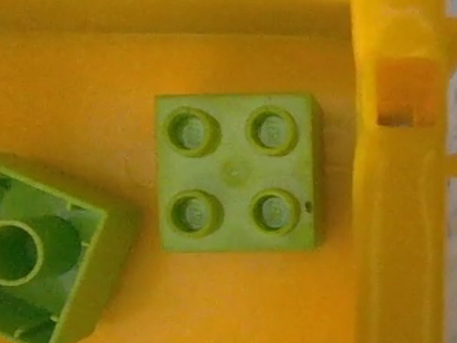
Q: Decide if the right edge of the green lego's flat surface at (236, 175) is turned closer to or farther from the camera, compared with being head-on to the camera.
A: Closer.
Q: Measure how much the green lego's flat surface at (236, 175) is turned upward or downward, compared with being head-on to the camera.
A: 0 degrees.
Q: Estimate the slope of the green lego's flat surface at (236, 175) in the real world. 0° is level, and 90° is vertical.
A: 1 degree.
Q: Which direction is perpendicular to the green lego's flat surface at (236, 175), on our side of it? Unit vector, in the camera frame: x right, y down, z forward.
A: [-0.25, 0.00, -0.97]
